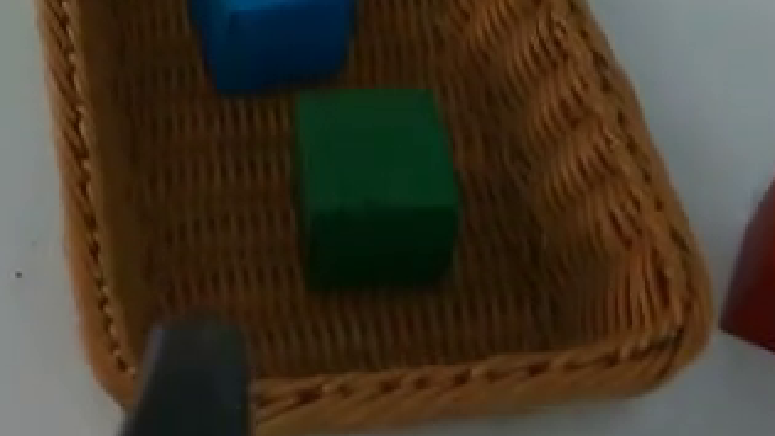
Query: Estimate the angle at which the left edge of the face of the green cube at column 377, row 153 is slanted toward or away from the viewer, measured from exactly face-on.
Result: toward by 9 degrees
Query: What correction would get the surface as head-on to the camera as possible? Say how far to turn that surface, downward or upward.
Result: turn it down by 36 degrees
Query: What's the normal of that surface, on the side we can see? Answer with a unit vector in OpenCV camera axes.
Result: (0.13, -0.54, -0.83)
